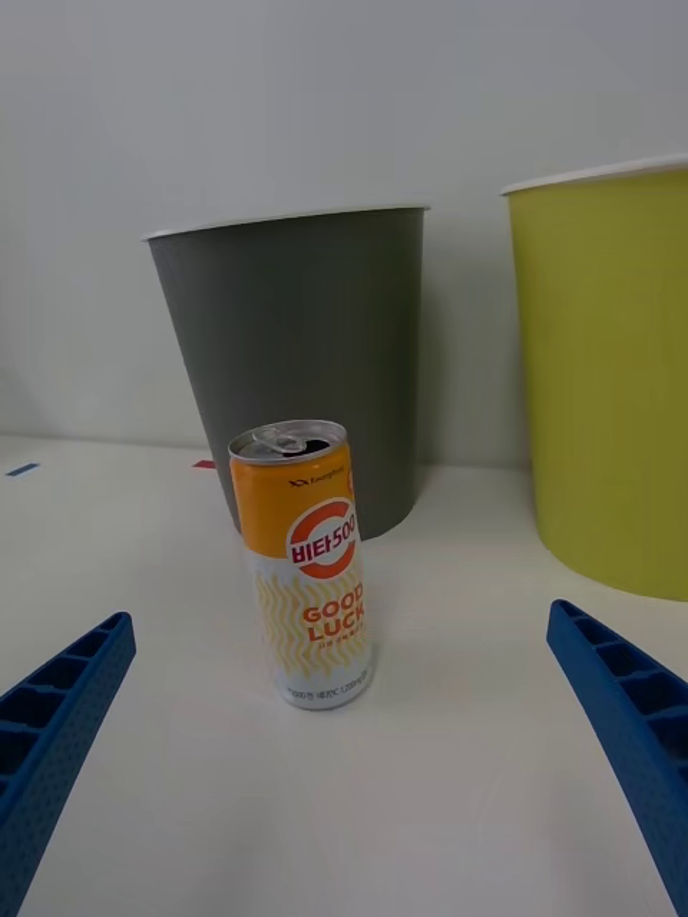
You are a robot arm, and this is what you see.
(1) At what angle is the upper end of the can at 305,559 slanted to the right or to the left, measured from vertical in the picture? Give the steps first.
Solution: Ends: upper 286,421; lower 326,708
Result: To the left by 8 degrees
